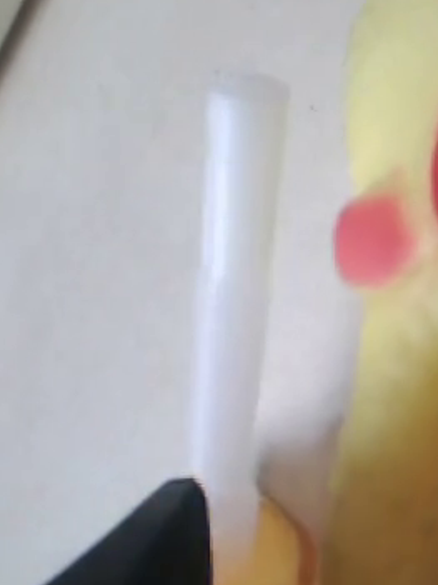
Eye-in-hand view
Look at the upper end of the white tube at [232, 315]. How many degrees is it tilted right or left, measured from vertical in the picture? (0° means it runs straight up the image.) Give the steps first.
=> Ends: upper [247, 74]; lower [214, 557]
Result: right by 4 deg
